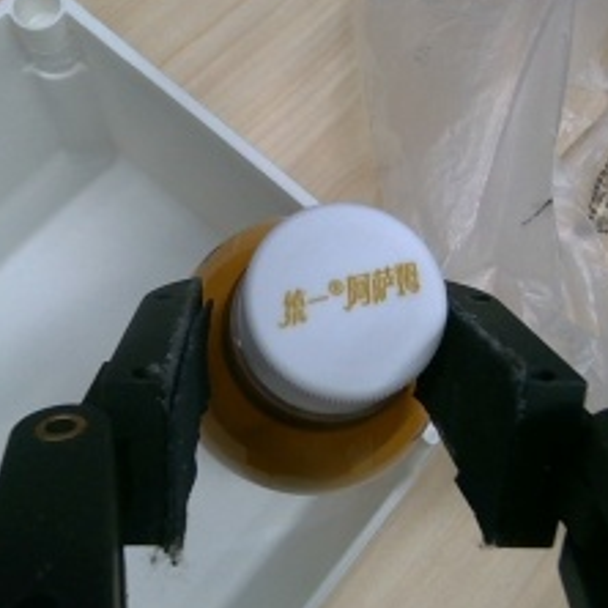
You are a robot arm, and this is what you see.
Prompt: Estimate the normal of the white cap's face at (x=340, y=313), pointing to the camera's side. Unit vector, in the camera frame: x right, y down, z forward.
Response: x=0.20, y=-0.19, z=-0.96

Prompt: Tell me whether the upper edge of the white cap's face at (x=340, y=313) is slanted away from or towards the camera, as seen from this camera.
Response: away from the camera

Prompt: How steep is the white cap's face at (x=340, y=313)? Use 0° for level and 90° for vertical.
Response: 6°

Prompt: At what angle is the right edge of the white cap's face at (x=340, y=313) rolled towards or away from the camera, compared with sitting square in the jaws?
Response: away from the camera by 7°

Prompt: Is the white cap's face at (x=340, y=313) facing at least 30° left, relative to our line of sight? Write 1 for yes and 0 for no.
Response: 0

